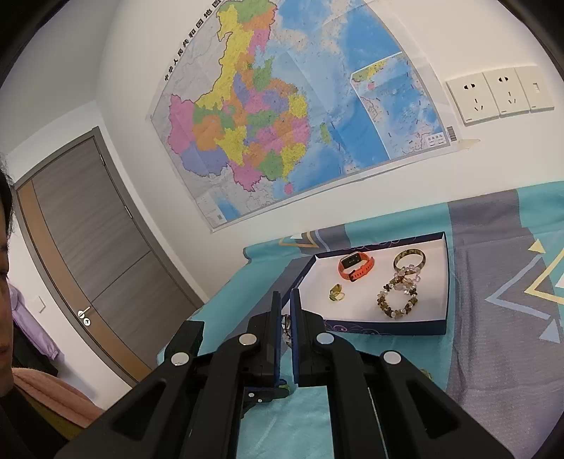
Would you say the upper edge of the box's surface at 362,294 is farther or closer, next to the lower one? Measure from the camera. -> Farther
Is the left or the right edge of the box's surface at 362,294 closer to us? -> The right edge
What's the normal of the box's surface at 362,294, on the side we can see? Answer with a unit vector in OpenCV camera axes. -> (-0.51, -0.81, -0.28)
